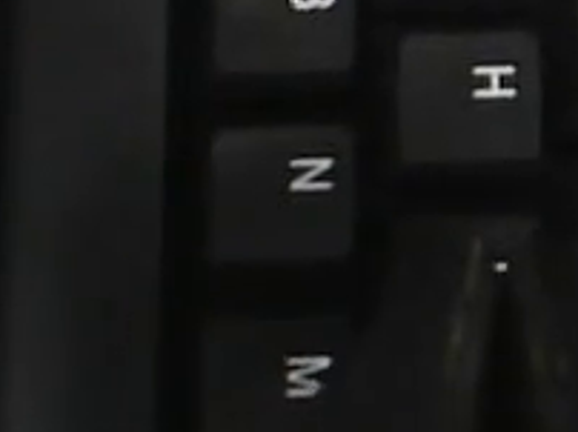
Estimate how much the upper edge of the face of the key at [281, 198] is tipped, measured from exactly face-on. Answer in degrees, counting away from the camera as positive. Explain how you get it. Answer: Normal (right, down, forward): (-0.11, -0.07, -0.99)
Result: 4
